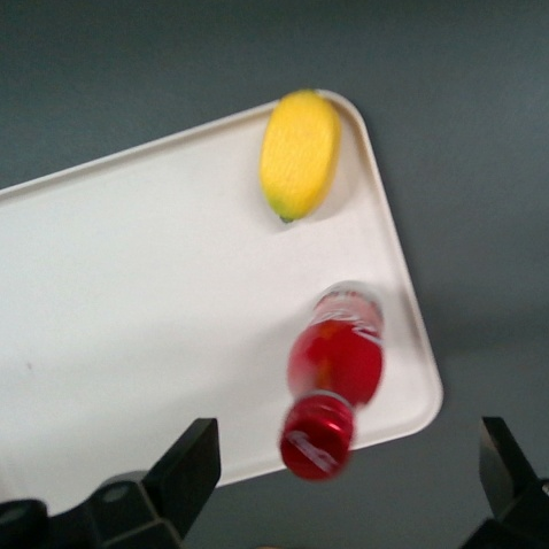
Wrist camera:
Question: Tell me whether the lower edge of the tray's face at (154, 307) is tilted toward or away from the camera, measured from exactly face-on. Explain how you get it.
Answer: Normal (right, down, forward): [-0.20, 0.16, -0.97]
Result: away

